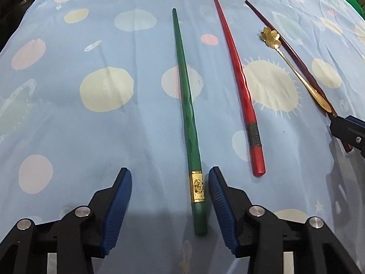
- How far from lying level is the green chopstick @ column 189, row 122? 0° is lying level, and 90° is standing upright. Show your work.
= Ends: upper column 173, row 8; lower column 201, row 235
Axis, lower to upper (right, down, forward): [-0.09, -0.88, 0.46]
Up: [0.10, -0.44, -0.89]
Result: 2 degrees
